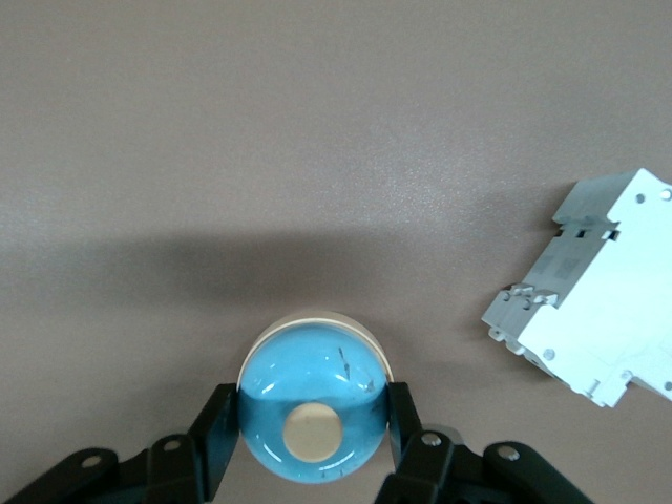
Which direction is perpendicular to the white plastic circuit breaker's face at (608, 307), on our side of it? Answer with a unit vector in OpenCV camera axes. [0.02, 0.06, -1.00]
